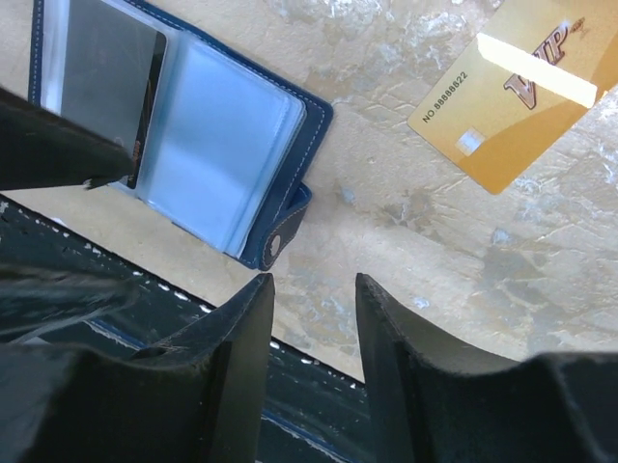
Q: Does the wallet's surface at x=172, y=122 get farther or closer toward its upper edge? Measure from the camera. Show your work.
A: Normal (right, down, forward): x=-0.29, y=0.39, z=-0.88
Result: closer
